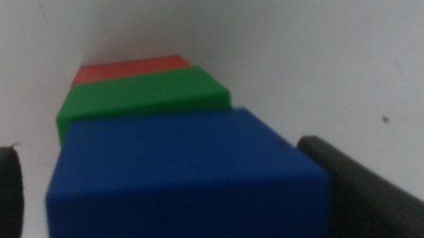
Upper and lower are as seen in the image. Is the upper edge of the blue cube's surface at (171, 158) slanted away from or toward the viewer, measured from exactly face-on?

away

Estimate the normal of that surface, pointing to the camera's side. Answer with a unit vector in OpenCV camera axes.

x=0.02, y=-0.95, z=-0.31

